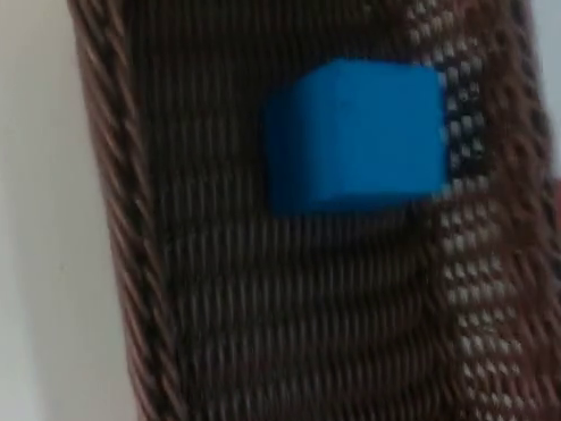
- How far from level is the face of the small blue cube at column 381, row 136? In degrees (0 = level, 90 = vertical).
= 4 degrees
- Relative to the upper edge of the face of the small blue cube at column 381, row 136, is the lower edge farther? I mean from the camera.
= nope
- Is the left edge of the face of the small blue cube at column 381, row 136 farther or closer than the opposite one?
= closer
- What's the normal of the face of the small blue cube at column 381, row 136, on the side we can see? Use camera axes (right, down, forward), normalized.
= (0.48, -0.14, -0.87)
